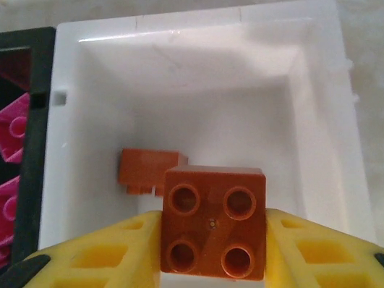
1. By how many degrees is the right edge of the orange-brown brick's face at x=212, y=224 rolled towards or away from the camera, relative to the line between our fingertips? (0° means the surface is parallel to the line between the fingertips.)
Towards the camera by 7°.
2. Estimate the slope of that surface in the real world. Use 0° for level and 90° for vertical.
9°.
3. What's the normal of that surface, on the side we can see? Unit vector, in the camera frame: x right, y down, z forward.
[-0.19, 0.01, -0.98]
